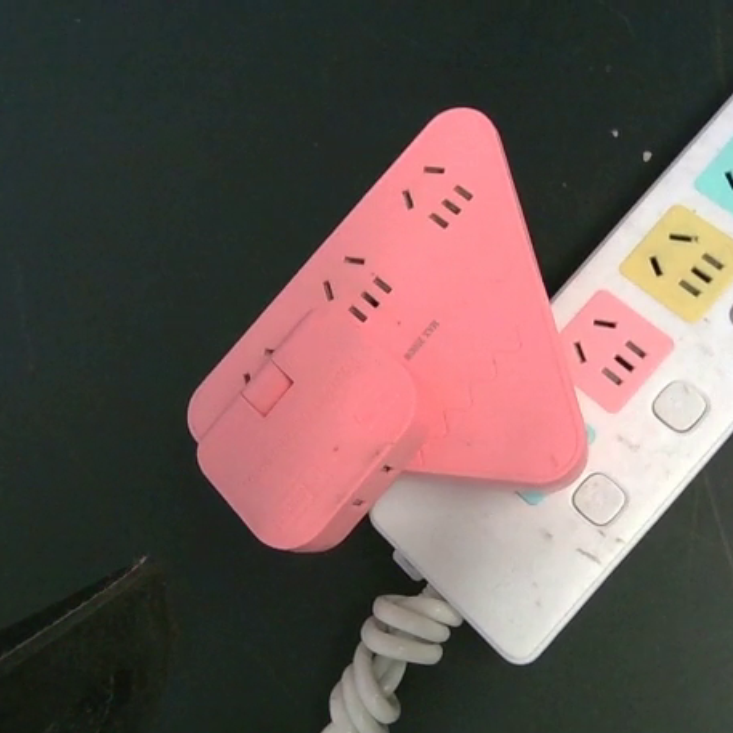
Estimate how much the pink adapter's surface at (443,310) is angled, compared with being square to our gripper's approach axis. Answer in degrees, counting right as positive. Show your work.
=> Normal (right, down, forward): [-0.32, -0.24, -0.91]
Fingers: [0.14, -0.40, 0.91]
Result: -13
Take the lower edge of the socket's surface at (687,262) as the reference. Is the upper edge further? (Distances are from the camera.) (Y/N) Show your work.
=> Normal (right, down, forward): [-0.33, -0.24, -0.91]
Result: Y
